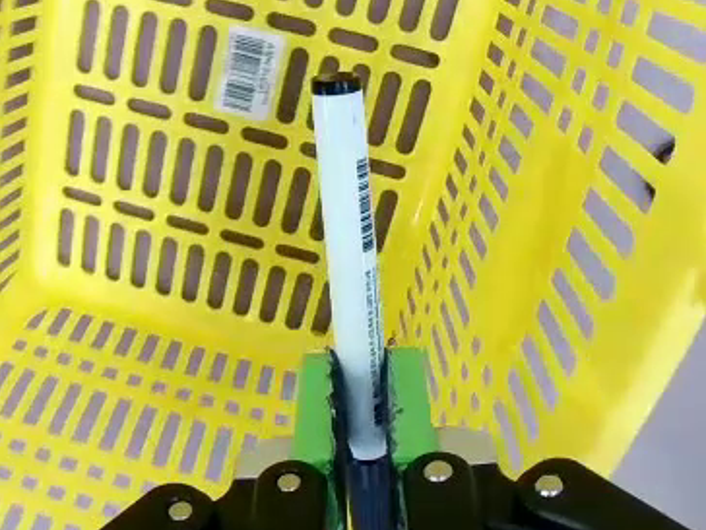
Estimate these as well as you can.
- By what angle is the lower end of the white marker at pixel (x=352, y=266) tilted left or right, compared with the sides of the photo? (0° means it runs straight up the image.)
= right by 5 degrees
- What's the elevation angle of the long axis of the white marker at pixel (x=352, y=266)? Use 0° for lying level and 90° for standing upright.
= 6 degrees
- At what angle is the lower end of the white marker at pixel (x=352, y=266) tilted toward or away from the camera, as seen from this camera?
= away by 25 degrees
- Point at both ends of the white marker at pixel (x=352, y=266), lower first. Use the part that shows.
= (x=366, y=461) and (x=336, y=72)
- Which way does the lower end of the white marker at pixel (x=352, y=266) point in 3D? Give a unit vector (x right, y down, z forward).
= [0.07, 0.92, 0.40]
